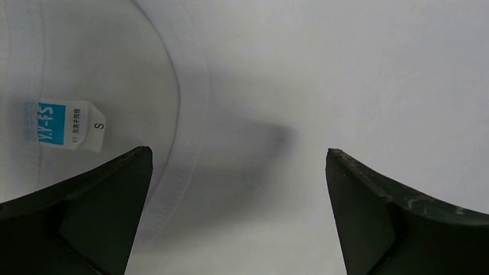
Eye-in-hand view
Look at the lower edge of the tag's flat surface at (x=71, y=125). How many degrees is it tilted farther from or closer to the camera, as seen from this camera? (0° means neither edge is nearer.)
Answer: 23° farther
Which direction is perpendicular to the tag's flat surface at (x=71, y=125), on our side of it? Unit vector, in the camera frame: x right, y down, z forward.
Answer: (0.31, 0.41, -0.86)
